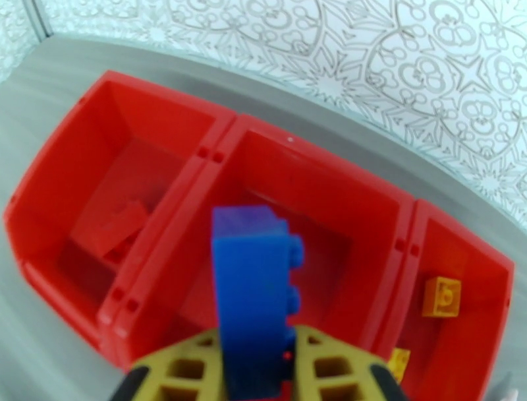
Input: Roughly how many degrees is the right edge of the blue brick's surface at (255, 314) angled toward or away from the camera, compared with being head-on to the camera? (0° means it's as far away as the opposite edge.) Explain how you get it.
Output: Normal (right, down, forward): (0.12, 0.14, -0.98)
Result: 6 deg away from the camera.
